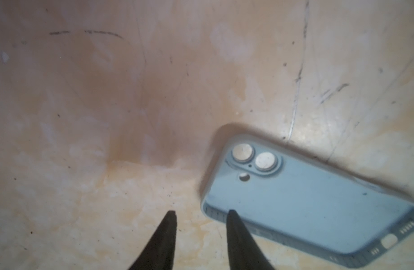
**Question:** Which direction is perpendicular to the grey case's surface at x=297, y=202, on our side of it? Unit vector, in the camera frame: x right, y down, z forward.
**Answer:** x=-0.08, y=0.41, z=-0.91

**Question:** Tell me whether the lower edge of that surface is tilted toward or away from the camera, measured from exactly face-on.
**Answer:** away

